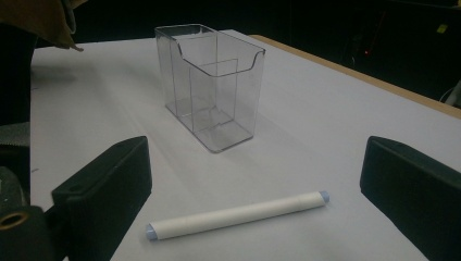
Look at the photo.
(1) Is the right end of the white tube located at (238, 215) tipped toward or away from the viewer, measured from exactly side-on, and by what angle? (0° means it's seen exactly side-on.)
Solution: 14° away
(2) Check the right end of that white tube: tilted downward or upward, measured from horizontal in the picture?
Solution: up
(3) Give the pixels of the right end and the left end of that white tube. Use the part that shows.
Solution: (329, 197) and (146, 233)
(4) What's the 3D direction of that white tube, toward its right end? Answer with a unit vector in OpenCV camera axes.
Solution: x=0.97, y=-0.11, z=0.23
